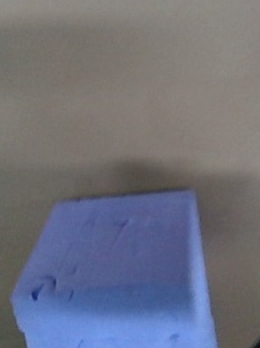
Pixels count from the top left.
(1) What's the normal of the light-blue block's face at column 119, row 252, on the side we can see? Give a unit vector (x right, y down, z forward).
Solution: x=-0.11, y=-0.92, z=-0.39
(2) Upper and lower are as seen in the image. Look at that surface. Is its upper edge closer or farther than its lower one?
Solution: Farther
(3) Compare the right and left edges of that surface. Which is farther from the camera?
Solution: The left edge
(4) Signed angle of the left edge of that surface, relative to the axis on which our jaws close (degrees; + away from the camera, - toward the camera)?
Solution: 5
